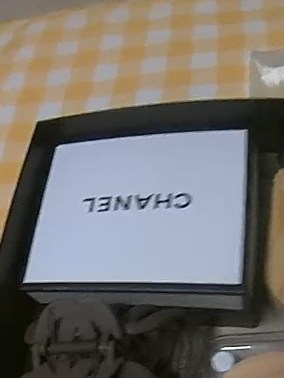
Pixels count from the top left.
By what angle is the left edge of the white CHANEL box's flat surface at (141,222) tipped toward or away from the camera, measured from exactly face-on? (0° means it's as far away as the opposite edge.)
Away by 19°
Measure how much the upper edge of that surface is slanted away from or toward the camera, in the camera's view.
Away by 31°
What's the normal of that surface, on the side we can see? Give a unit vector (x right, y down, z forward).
x=-0.28, y=-0.55, z=-0.79
